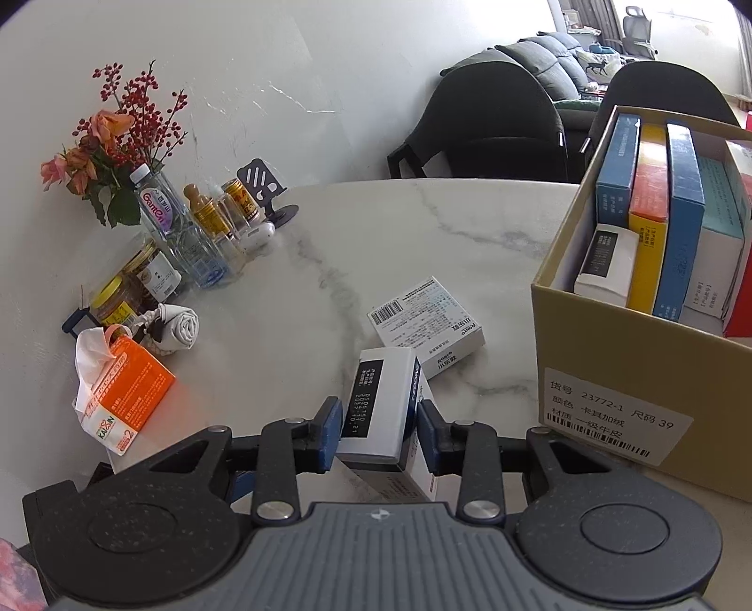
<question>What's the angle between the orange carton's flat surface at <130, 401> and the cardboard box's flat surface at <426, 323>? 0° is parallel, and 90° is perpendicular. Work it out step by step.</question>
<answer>Normal (right, down, forward): x=0.77, y=-0.01, z=-0.64
Other normal: x=-0.32, y=-0.72, z=-0.62
Result: 81°.</answer>
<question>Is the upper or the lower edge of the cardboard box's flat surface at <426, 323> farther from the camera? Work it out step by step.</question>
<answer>Normal (right, down, forward): x=-0.32, y=-0.72, z=-0.62
Result: Upper.</answer>
